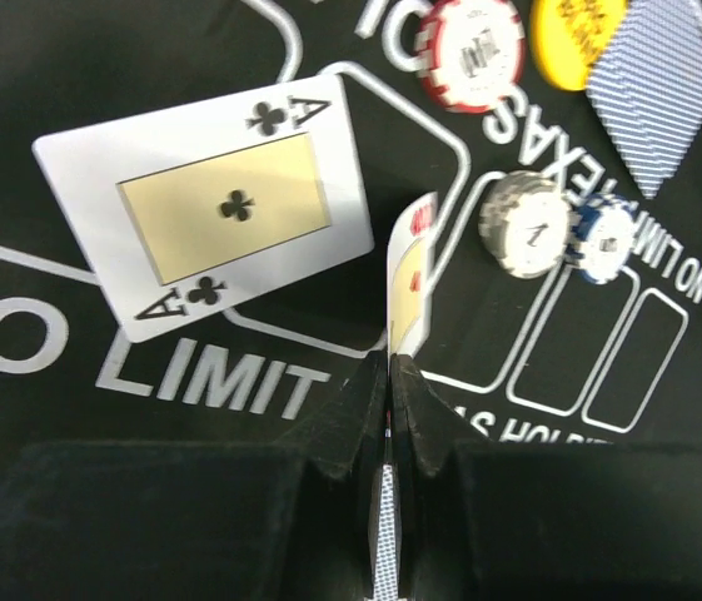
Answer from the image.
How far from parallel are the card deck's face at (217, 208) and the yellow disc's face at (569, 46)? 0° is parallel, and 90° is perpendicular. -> 1 degree
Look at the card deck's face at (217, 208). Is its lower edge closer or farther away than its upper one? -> farther away
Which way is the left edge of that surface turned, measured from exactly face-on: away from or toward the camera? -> toward the camera
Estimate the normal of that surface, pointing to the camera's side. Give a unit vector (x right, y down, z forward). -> [0.45, 0.32, -0.83]
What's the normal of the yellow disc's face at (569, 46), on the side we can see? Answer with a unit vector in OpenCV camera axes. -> [0.45, 0.33, -0.83]
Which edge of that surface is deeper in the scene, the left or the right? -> the right edge
